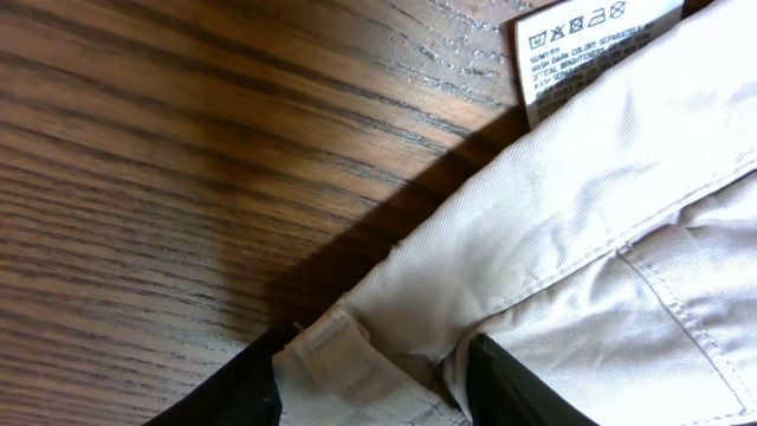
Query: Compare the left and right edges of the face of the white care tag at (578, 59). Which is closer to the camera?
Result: left
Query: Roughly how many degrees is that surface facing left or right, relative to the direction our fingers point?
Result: 6° right
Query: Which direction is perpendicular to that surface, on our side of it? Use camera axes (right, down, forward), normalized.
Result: [0.10, 0.34, -0.94]
